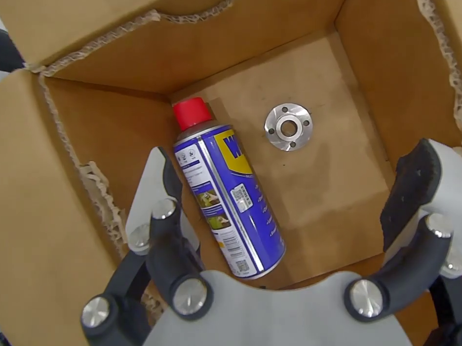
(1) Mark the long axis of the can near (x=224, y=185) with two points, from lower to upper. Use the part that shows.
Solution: (x=263, y=275) and (x=188, y=99)
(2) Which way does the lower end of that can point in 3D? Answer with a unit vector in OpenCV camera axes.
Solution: x=0.39, y=0.92, z=0.08
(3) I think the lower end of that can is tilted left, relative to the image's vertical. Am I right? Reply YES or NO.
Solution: NO
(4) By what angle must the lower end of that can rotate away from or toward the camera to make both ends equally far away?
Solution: turn it 8° toward the camera
